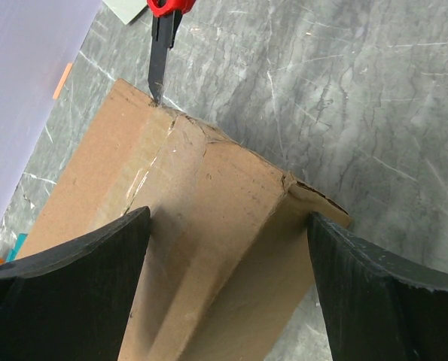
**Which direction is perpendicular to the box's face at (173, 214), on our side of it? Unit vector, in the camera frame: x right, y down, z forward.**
x=-0.54, y=-0.26, z=-0.80

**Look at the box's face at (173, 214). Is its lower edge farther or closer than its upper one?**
closer

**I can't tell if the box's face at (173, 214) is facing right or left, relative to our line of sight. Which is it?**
left

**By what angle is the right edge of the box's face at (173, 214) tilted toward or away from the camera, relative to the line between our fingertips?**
toward by 30 deg

